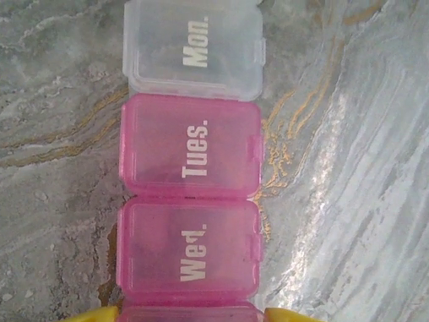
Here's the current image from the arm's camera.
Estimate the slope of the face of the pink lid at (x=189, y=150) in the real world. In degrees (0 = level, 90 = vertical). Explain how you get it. Normal (right, down, forward): [0.25, -0.08, -0.96]
Up: [0.25, -0.08, -0.96]
Result: 0 degrees.
